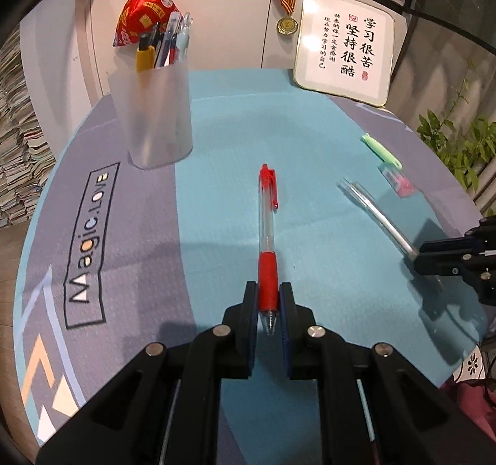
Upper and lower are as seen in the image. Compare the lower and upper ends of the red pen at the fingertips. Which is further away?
Upper.
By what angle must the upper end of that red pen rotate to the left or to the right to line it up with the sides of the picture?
0 degrees.
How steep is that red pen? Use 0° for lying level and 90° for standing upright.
6 degrees.
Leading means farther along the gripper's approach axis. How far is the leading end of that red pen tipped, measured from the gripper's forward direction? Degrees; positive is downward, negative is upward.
-35
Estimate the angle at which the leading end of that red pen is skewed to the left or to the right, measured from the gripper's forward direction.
1 degree left.
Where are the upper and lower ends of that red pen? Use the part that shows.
(x=267, y=163) and (x=268, y=334)
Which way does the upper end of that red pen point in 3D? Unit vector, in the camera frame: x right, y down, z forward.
(0.05, -0.77, 0.63)
